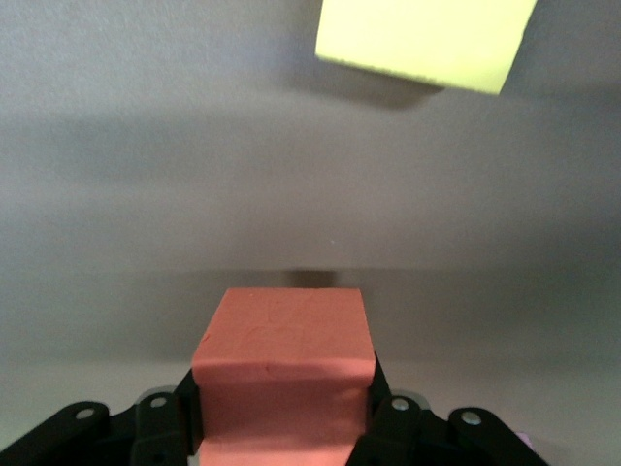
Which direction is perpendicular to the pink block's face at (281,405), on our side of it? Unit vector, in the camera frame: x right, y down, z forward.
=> x=-0.01, y=0.28, z=-0.96
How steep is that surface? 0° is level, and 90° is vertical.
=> 7 degrees
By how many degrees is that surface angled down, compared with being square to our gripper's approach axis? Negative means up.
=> 12
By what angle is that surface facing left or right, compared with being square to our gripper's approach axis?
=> 0 degrees
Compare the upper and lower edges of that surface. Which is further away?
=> lower
